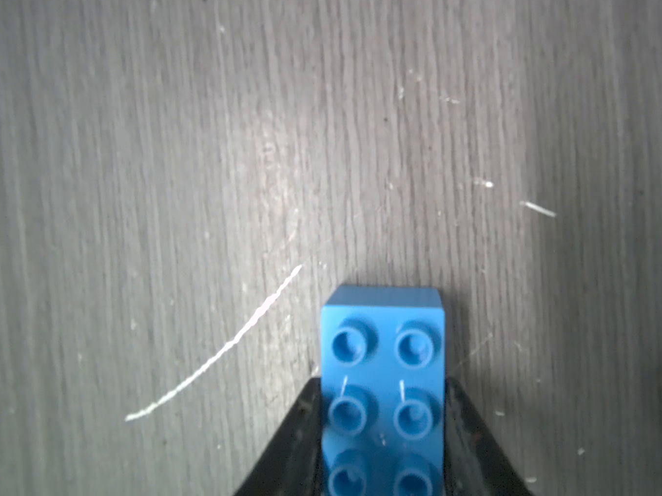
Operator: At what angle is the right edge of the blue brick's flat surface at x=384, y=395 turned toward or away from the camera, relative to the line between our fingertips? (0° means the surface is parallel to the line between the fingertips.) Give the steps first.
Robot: Normal (right, down, forward): x=-0.23, y=0.11, z=-0.97
Line between the fingertips: x=0.98, y=0.02, z=-0.18
Result: 3 deg toward the camera
